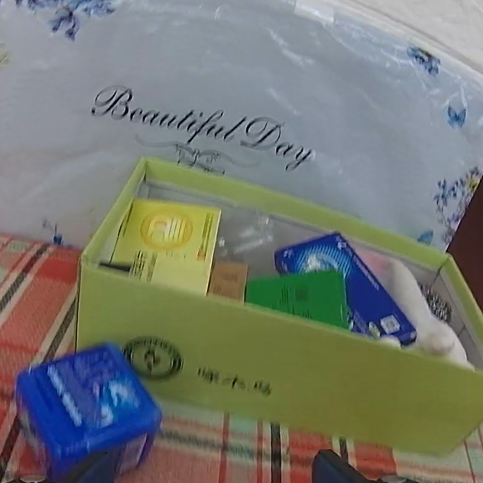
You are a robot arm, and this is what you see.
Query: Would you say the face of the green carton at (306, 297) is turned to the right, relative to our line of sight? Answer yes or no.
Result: No
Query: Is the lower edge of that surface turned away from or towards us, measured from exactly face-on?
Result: Towards us
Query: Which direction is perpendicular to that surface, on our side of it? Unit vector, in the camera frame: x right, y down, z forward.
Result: x=-0.32, y=-0.70, z=-0.64
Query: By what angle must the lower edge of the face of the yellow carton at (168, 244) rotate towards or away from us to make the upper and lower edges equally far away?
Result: Turn it away from us by 32 degrees
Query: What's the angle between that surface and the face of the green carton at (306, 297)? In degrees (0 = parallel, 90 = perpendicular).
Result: 29 degrees
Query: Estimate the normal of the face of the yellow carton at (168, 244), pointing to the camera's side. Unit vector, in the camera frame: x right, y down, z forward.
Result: x=0.10, y=-0.54, z=-0.84
